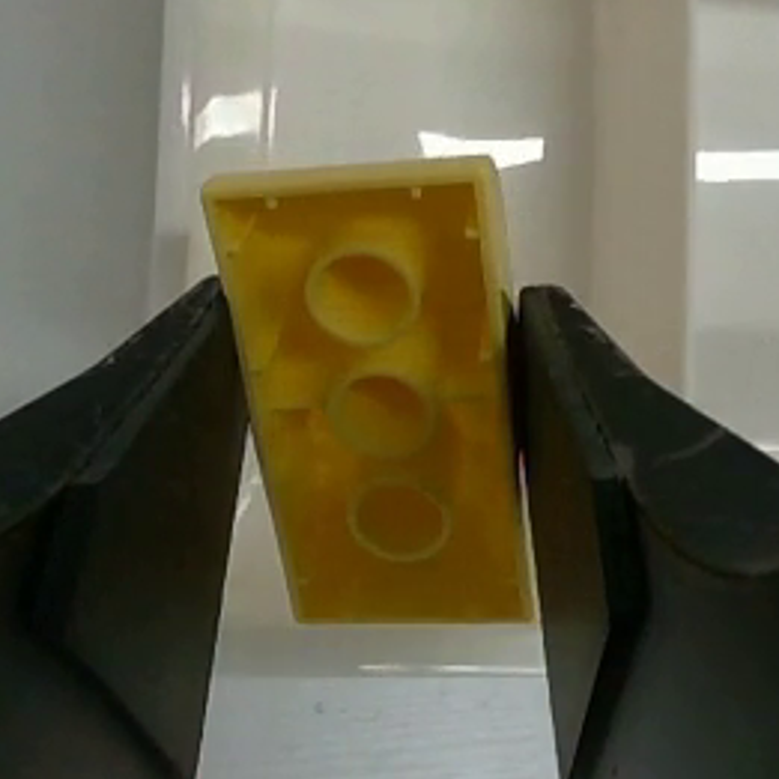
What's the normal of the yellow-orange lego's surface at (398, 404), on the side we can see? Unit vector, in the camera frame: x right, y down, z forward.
x=-0.12, y=0.47, z=-0.88
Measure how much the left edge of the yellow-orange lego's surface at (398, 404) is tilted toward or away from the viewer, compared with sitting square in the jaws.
away from the viewer by 4 degrees
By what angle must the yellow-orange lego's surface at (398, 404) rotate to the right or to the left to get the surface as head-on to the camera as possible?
turn it to the right by 7 degrees
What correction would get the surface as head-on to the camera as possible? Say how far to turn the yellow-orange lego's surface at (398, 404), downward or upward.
turn it upward by 29 degrees
